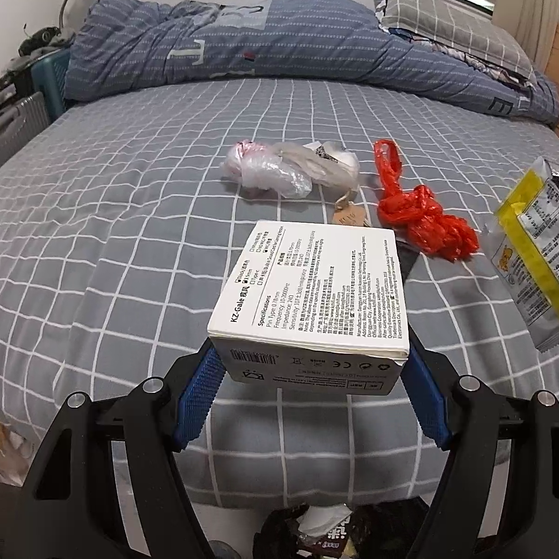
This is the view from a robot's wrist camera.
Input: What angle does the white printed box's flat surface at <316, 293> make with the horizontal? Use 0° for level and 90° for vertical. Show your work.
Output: Normal (right, down, forward): [-0.08, -0.71, -0.70]
Up: [0.00, -0.63, -0.78]
Result: 8 degrees
